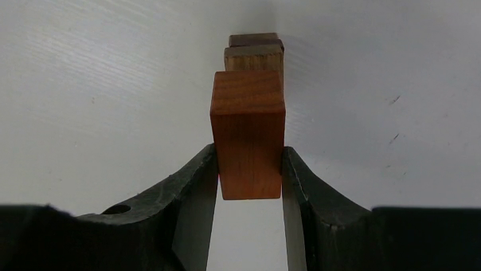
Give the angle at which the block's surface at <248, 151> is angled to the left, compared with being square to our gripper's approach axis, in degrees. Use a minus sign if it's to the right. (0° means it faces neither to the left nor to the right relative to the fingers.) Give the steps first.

Normal (right, down, forward): (-0.01, 0.67, -0.75)
Fingers: (0.05, -0.81, 0.59)
Result: -3

